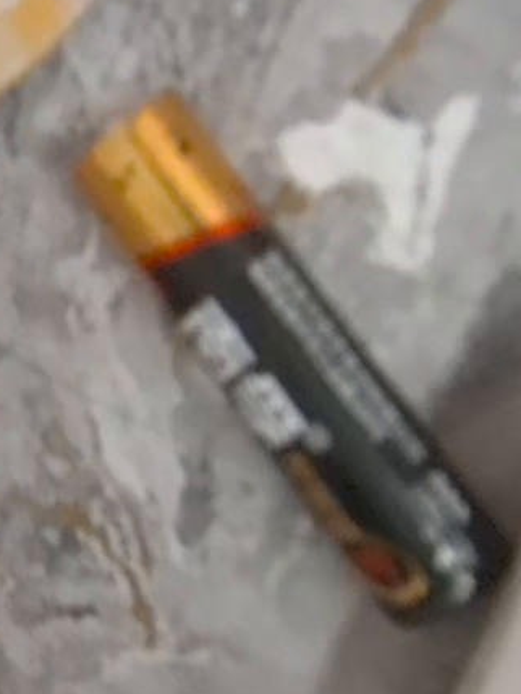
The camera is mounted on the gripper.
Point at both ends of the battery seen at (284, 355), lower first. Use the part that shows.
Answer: (465, 609) and (119, 123)
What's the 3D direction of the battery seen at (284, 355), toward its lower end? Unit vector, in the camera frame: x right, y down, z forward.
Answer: [0.58, 0.81, 0.03]
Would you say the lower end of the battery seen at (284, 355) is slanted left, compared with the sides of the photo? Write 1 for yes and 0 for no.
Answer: 0
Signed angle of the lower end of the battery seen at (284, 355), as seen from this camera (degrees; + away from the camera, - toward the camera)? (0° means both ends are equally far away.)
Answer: 3
